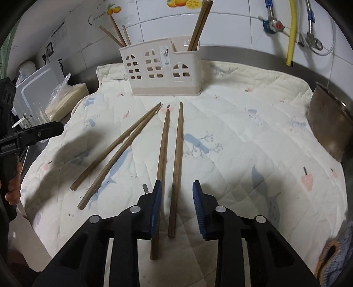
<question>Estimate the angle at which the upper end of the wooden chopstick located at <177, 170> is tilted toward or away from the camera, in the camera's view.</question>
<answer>Away from the camera by 45°</answer>
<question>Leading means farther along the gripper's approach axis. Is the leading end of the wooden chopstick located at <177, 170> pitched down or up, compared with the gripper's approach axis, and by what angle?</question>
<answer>Up by 33°</answer>
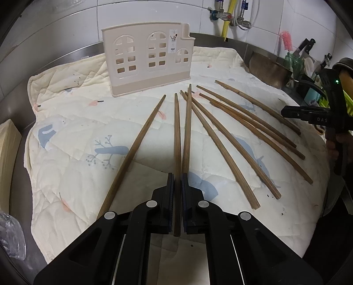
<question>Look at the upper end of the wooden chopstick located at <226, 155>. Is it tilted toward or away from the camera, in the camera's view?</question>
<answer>Away from the camera</answer>
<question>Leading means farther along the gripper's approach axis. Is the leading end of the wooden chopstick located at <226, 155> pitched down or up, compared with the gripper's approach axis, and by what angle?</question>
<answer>Up by 35°</answer>
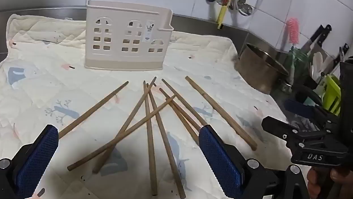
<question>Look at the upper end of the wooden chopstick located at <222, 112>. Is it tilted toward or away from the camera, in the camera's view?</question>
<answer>Away from the camera</answer>
